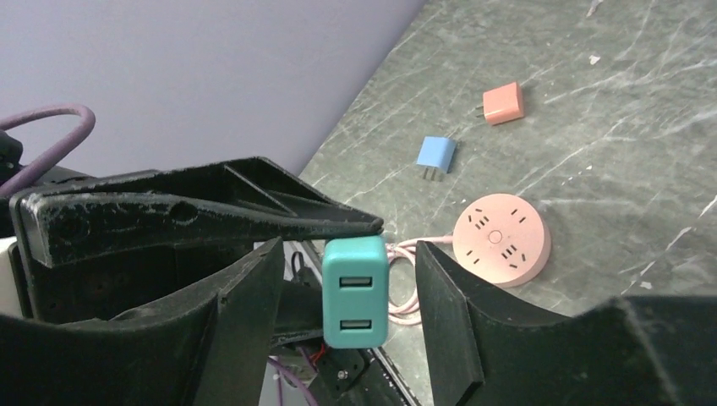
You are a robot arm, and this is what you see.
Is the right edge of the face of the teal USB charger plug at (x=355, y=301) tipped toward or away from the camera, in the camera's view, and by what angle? 4° toward
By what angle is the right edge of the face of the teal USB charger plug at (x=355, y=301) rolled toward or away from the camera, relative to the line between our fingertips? 2° toward
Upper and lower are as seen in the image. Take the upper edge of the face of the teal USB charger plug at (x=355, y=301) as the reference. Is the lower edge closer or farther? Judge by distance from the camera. Farther
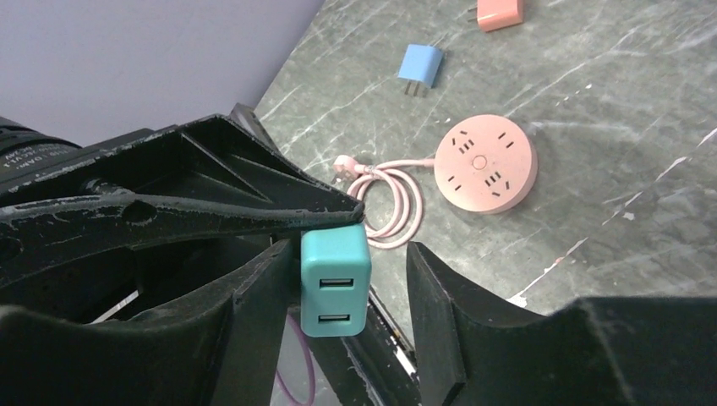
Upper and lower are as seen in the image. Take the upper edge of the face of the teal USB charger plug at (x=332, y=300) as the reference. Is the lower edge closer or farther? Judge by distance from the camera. Farther
